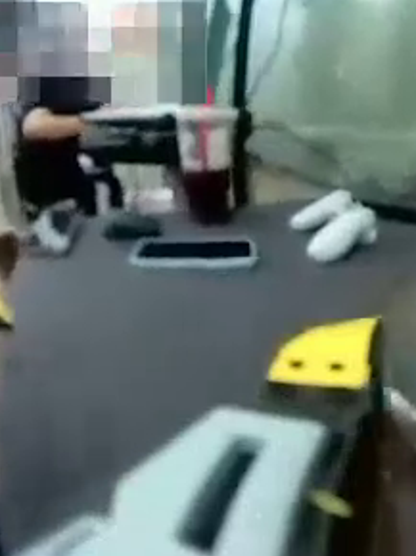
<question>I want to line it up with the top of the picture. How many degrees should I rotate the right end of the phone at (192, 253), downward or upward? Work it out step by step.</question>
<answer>Ends: right (257, 253); left (129, 251)
Result: Turn it up by 1 degree.</answer>
